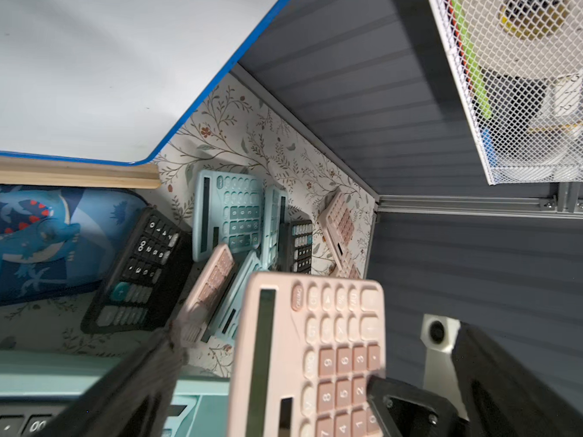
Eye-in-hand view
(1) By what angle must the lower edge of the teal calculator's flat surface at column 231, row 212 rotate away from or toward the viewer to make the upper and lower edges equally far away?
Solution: Turn it toward the viewer by 3 degrees
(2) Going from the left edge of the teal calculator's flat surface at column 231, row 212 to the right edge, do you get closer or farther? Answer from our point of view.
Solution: Farther
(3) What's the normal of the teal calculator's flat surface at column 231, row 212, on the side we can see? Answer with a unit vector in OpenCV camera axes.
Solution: (0.82, 0.05, -0.57)
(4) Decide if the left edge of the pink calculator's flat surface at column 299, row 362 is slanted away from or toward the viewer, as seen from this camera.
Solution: Toward the viewer
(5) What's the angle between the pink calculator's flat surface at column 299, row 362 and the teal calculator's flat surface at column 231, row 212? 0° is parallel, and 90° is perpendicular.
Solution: 26 degrees
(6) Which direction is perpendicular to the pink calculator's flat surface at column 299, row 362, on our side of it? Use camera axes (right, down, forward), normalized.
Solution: (0.50, -0.09, -0.86)
